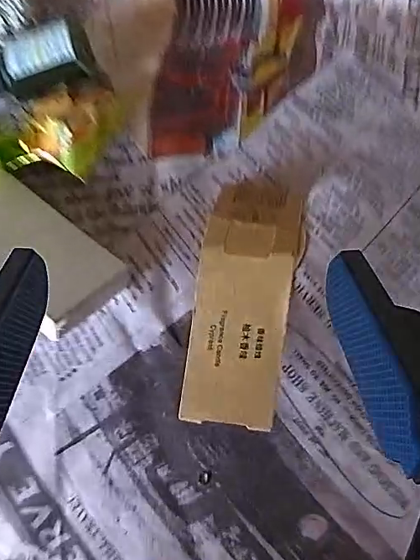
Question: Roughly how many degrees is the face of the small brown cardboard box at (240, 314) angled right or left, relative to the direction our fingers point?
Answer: 15° left.

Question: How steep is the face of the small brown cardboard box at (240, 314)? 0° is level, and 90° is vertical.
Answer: 15°.

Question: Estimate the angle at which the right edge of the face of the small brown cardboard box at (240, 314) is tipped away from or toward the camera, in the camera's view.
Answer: 6° toward.

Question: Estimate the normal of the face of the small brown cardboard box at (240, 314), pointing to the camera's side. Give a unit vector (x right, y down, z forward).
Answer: x=-0.17, y=-0.02, z=-0.99

